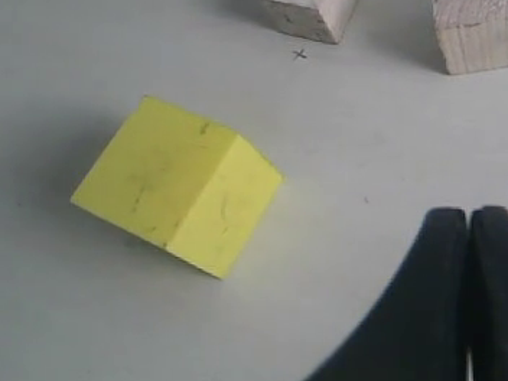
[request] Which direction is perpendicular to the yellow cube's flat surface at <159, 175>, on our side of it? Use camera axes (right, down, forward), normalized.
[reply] x=-0.39, y=-0.35, z=-0.85
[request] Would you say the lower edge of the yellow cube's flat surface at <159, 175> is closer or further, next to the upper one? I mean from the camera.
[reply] closer
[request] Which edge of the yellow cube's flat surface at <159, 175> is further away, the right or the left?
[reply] the left edge
